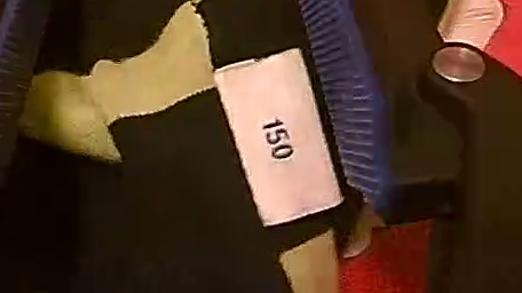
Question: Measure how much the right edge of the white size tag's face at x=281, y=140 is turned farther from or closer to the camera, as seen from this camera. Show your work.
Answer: Normal (right, down, forward): (0.09, -0.08, -0.99)
Result: farther by 7°

